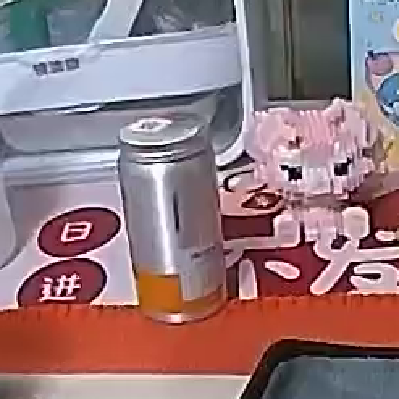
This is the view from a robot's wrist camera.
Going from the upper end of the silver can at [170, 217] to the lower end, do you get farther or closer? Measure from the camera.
farther
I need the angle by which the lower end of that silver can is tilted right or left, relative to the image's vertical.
right by 9 degrees
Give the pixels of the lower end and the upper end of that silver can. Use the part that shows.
[187, 321] and [154, 114]
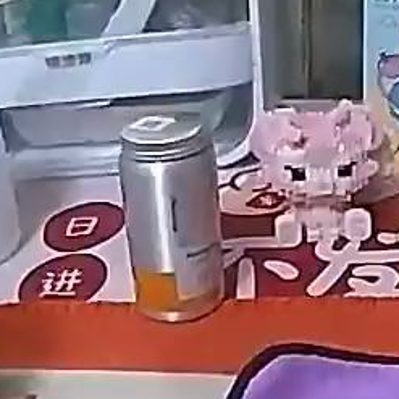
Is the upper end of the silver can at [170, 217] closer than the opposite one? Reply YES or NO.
YES
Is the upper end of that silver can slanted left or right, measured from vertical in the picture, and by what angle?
left by 5 degrees
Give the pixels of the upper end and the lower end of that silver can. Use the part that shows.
[163, 113] and [179, 321]
